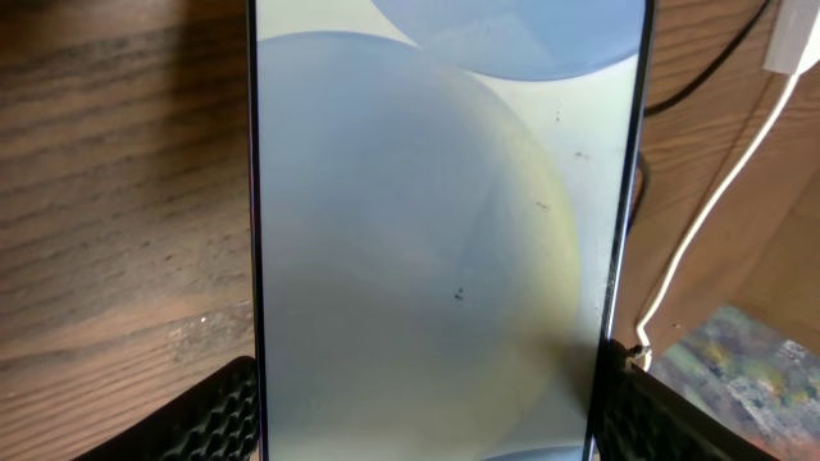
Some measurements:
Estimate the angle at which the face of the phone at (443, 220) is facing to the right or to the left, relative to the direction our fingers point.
to the right by 2°
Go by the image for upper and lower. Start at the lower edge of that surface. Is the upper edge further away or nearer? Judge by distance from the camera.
nearer
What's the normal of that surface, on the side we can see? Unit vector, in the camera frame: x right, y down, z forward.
x=0.04, y=0.29, z=-0.96
